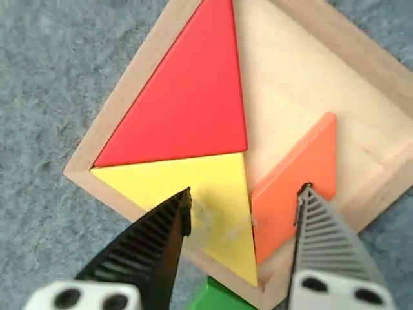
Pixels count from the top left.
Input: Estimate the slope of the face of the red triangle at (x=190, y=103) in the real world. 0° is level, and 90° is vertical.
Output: 2 deg.
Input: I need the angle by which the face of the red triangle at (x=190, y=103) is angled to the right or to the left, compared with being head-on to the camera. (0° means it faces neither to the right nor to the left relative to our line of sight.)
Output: 9 deg left.
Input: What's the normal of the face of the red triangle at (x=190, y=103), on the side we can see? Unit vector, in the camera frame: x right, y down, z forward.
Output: x=-0.10, y=0.25, z=-0.96
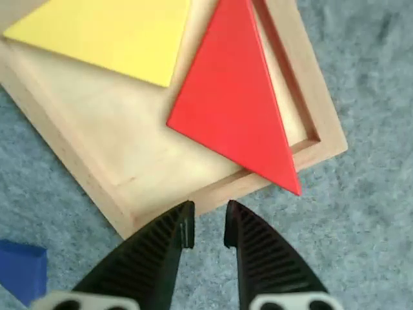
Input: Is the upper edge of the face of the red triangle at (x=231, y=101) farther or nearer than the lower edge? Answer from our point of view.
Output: Nearer.
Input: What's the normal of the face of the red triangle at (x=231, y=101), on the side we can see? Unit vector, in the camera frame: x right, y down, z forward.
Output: x=-0.08, y=0.36, z=-0.93
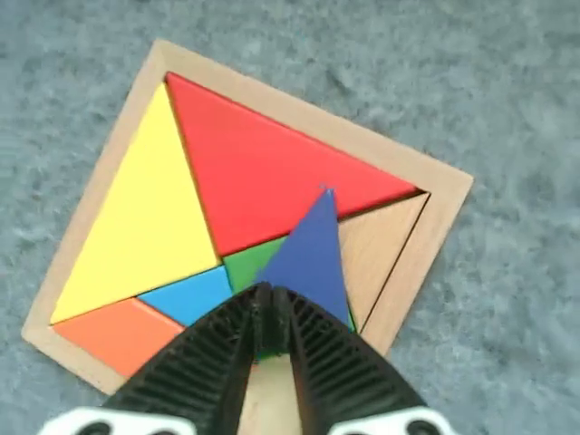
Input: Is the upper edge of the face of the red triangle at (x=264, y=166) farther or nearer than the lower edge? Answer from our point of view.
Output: Farther.
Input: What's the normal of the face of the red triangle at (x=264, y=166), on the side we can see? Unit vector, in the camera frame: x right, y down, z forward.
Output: x=-0.18, y=-0.07, z=-0.98
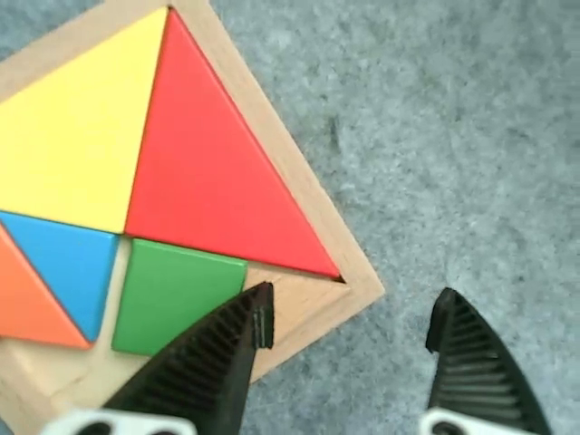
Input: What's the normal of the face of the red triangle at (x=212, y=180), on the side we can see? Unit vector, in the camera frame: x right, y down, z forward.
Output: x=0.13, y=0.07, z=-0.99
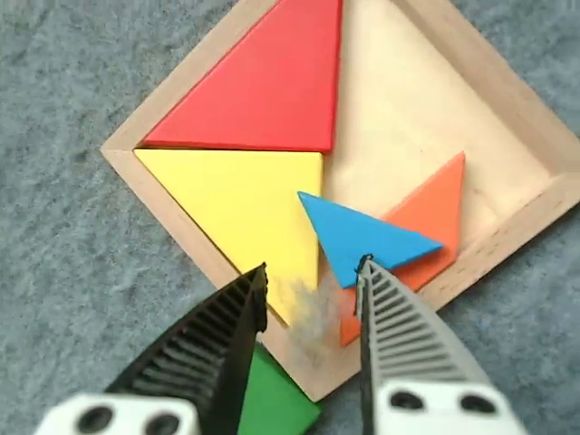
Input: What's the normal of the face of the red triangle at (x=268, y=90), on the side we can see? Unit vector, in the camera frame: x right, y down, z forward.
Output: x=-0.16, y=0.05, z=-0.99
